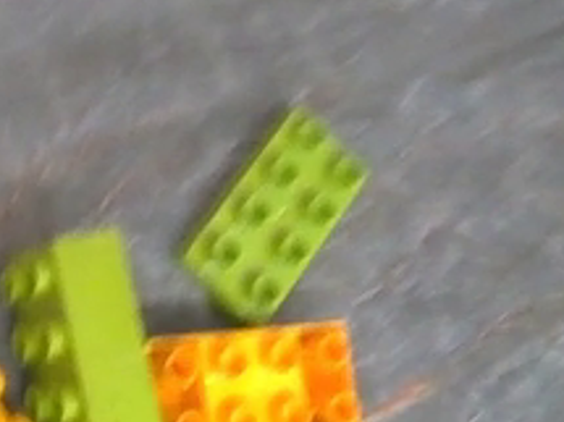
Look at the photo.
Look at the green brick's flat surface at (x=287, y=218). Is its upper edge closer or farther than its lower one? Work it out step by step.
Normal (right, down, forward): x=0.55, y=-0.19, z=-0.81
Result: farther
